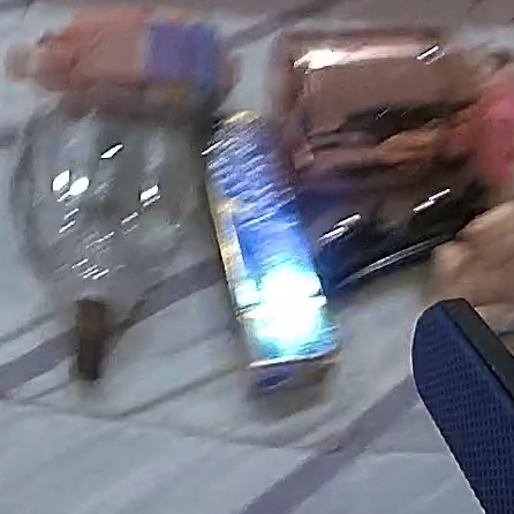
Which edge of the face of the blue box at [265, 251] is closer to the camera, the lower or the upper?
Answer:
the lower edge
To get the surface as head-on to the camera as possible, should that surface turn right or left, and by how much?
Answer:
turn it left by 7 degrees
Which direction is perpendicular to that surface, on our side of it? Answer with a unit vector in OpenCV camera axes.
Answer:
(0.10, -0.56, -0.82)
